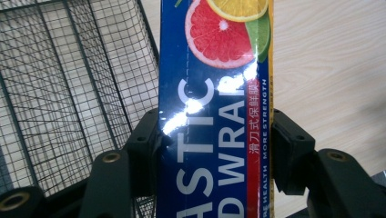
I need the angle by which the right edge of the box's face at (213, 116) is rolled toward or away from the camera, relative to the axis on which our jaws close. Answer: 2 deg toward
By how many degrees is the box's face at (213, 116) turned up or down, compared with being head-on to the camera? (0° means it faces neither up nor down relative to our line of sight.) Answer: 2 deg up
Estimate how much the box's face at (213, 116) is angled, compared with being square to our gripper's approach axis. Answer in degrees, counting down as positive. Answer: -22
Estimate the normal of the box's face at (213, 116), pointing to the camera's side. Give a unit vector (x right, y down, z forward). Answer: (-0.03, -0.07, -1.00)
